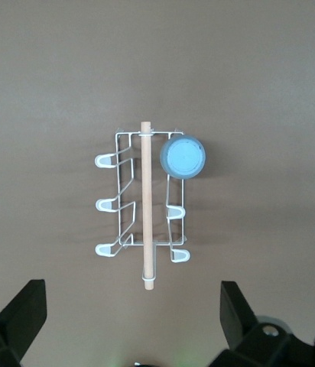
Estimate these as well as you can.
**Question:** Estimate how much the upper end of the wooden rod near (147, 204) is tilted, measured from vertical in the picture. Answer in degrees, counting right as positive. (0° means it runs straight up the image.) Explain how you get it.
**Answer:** Ends: upper (145, 121); lower (149, 290)
Result: -1

